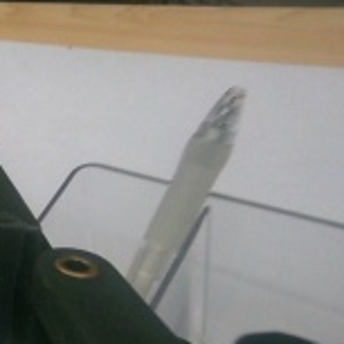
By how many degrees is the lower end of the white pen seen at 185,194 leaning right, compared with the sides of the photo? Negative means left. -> -27
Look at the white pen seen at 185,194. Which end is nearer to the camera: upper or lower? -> upper
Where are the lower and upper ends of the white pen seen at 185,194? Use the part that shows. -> 133,293 and 240,88
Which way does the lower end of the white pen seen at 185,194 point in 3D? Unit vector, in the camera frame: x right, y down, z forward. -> [-0.37, 0.87, 0.34]
